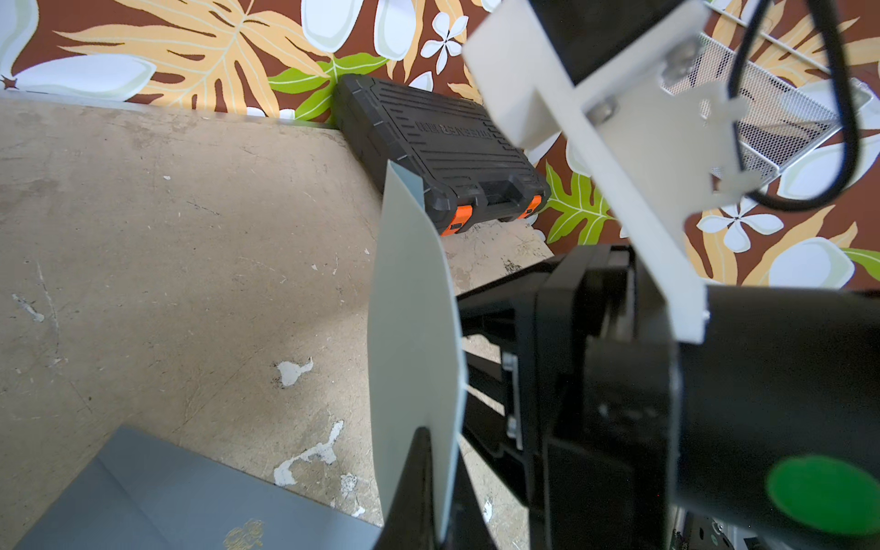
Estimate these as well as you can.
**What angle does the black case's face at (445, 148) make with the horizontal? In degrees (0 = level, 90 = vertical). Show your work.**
Normal (right, down, forward): (0.49, -0.57, -0.66)
Up: (0.49, -0.56, -0.66)
Result: 0°

